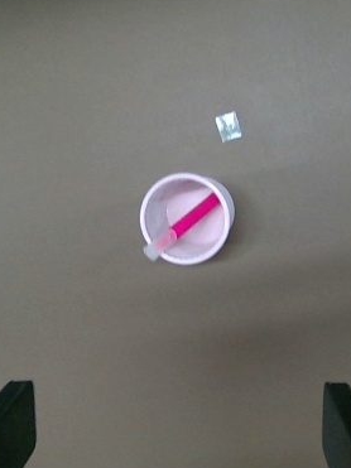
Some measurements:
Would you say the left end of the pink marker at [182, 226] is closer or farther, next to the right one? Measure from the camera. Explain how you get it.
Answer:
Ends: left [147, 255]; right [218, 196]
Axis, right to left (right, down, forward): (-0.64, 0.54, -0.54)
Result: closer
